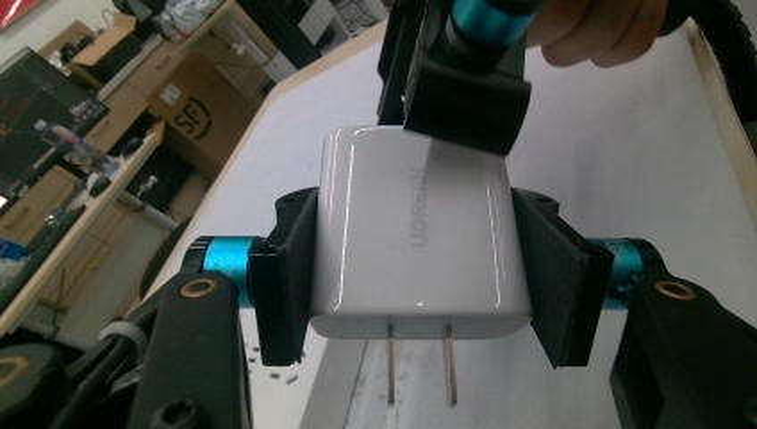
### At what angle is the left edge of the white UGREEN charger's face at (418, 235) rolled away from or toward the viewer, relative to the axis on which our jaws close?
Away by 2°.

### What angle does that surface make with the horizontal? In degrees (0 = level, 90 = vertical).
37°.

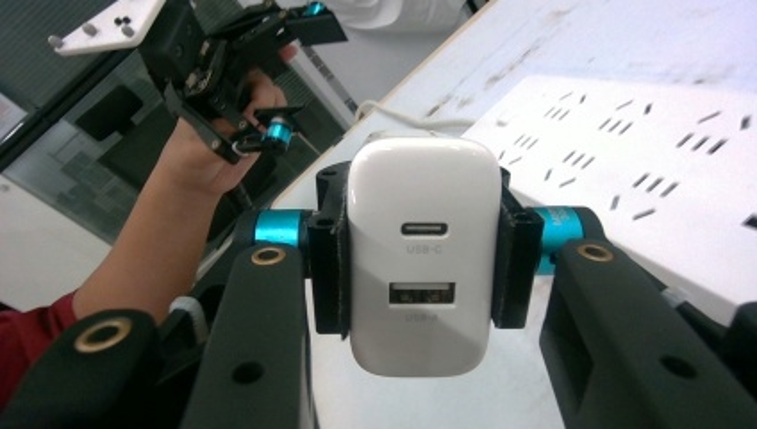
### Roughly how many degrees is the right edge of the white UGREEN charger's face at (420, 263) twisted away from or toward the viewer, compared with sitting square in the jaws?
Toward by 3°.

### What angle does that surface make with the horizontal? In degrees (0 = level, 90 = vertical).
67°.

